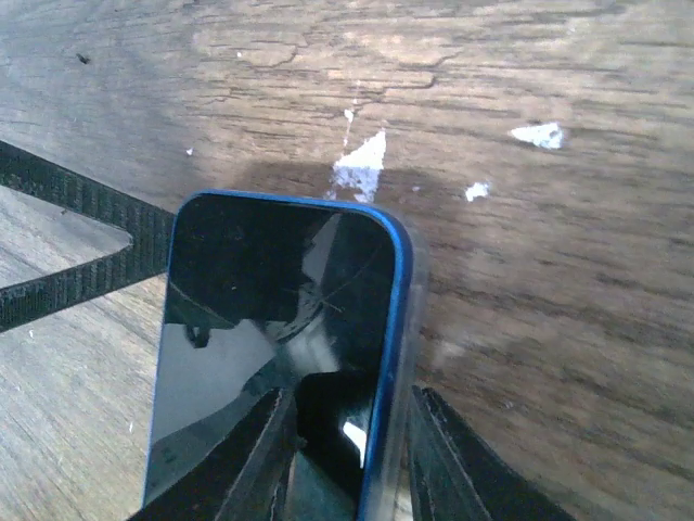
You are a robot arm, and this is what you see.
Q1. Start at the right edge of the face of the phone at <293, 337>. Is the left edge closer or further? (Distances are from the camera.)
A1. Further.

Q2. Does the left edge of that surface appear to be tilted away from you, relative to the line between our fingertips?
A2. Yes.

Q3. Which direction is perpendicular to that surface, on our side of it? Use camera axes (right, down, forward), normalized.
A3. [-0.48, -0.04, -0.88]

